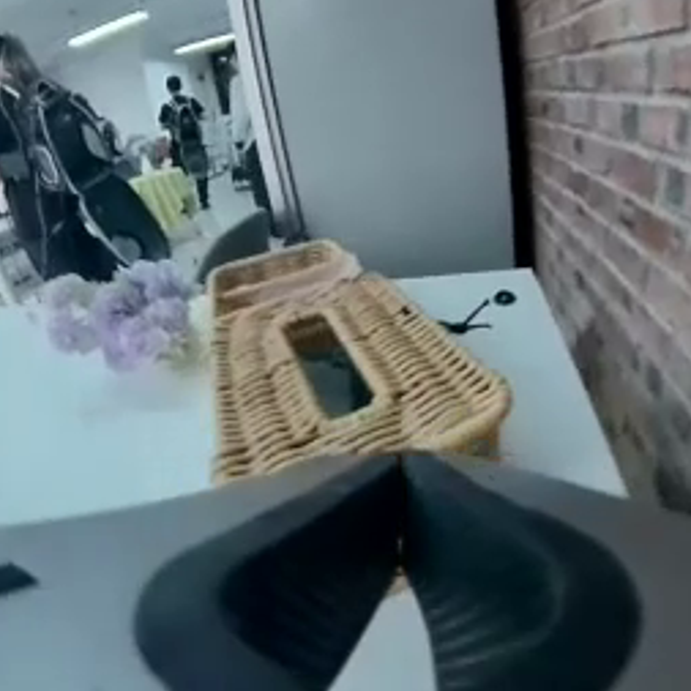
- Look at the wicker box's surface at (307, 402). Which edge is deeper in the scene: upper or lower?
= Upper
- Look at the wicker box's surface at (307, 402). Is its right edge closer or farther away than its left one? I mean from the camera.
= Closer
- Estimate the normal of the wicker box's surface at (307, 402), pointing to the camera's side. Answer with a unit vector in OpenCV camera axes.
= (-0.19, -0.79, -0.59)
